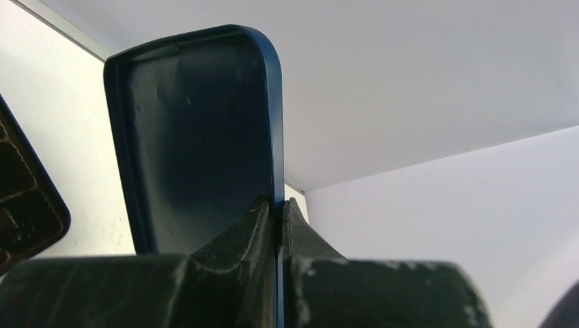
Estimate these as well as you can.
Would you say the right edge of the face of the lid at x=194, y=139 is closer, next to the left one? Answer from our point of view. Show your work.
Normal (right, down, forward): x=-0.40, y=0.16, z=-0.90
Result: Yes

